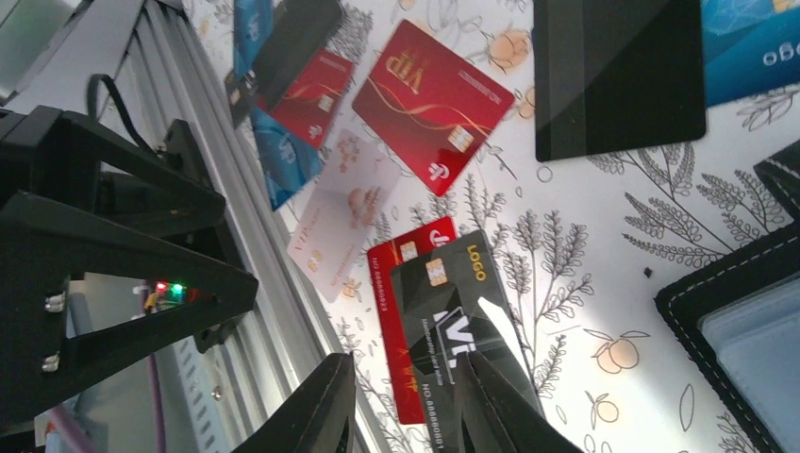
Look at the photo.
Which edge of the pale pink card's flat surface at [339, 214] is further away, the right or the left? Left
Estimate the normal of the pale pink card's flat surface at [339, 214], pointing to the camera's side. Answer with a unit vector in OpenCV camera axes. [-0.63, -0.09, -0.77]
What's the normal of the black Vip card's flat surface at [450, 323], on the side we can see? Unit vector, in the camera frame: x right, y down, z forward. [-0.63, -0.10, -0.77]
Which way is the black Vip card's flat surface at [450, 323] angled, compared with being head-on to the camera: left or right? Left
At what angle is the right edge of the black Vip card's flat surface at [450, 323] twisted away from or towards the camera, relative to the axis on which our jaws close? 36 degrees towards
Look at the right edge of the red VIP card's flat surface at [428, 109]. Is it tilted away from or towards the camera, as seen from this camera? Towards
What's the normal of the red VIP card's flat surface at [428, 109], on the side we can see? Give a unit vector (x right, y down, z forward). [-0.64, -0.09, -0.77]
